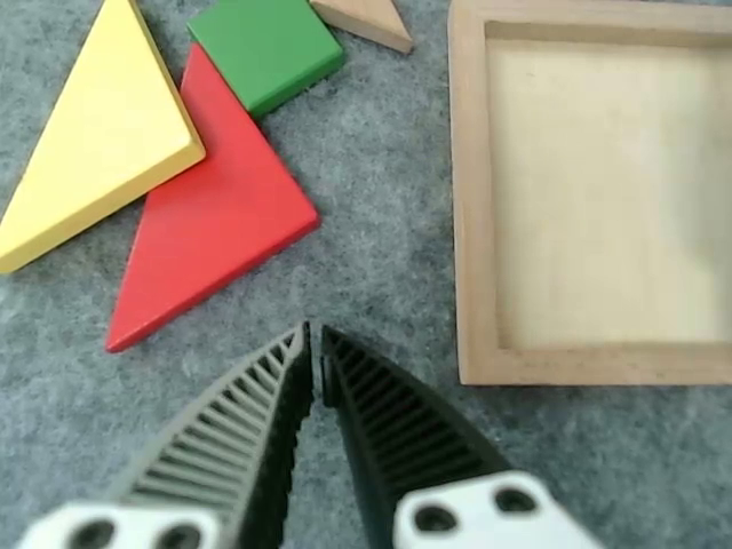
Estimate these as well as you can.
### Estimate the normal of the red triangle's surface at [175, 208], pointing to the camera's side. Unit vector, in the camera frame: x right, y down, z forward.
[0.01, -0.22, -0.98]

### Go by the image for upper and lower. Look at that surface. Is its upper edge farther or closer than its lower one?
Farther

